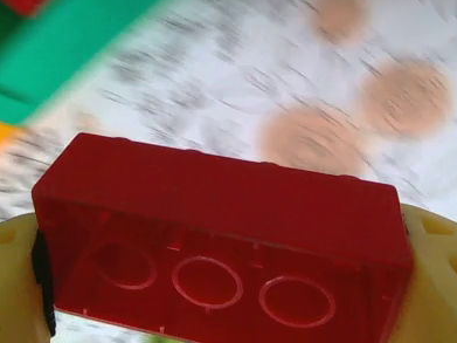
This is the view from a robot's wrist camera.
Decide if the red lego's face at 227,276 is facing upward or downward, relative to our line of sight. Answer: down
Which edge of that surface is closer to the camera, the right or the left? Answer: right
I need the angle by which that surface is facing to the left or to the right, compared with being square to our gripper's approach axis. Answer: left by 13°
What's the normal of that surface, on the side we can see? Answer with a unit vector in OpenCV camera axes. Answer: [-0.18, 0.57, -0.80]
